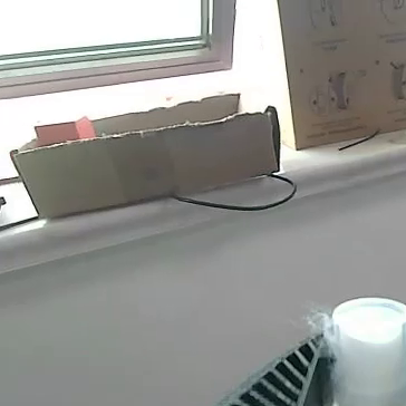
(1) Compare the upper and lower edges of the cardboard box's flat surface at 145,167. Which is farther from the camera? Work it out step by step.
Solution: Normal (right, down, forward): x=0.13, y=0.34, z=-0.93
Result: The lower edge.
